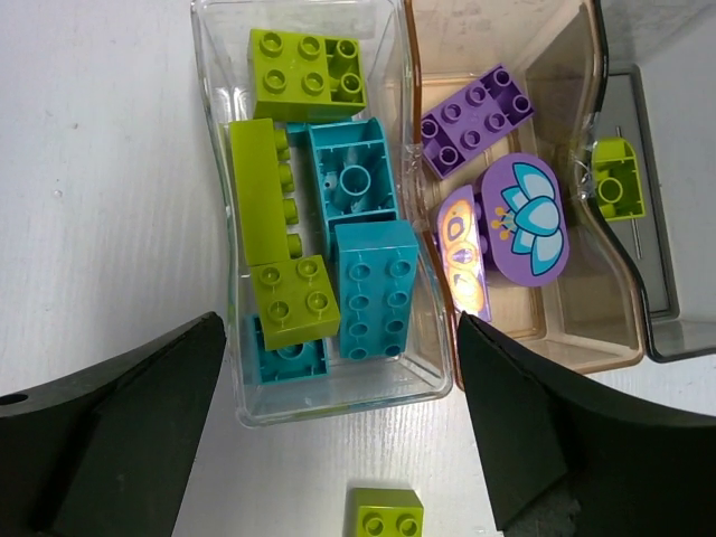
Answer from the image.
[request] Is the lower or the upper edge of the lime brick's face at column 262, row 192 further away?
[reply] upper
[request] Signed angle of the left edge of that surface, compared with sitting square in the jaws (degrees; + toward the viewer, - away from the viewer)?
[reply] 12
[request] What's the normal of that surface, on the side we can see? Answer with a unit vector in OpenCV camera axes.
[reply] [0.20, -0.09, -0.97]
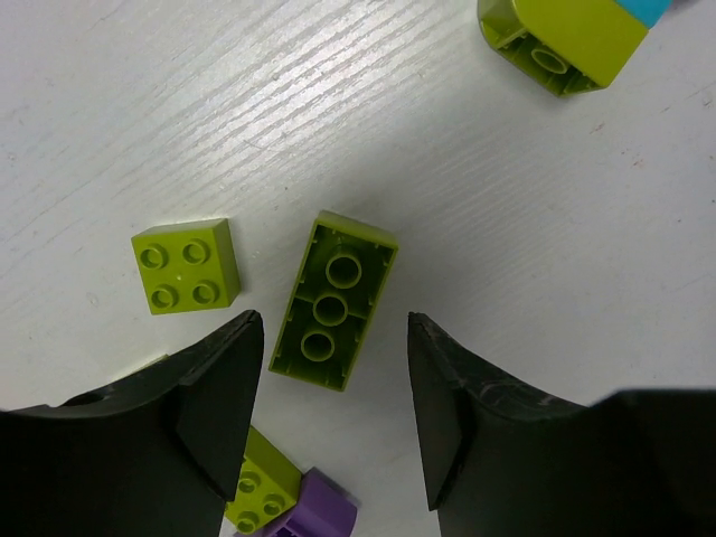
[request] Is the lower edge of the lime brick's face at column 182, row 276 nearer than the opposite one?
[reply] no
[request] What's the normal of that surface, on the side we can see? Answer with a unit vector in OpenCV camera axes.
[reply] [0.04, 0.32, -0.95]
